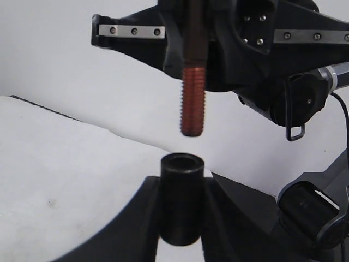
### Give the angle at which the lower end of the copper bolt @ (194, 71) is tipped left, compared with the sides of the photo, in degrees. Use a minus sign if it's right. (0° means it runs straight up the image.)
2

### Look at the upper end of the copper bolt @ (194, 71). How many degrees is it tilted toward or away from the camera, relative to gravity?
1 degree away

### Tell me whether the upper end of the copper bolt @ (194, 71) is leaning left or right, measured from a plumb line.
left

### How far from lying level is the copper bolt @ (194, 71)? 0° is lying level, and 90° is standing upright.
72 degrees

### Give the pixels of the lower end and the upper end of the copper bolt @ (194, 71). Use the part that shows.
(191, 136) and (197, 0)

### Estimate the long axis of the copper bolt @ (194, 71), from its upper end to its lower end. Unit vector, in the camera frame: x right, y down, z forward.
x=-0.02, y=0.95, z=0.31

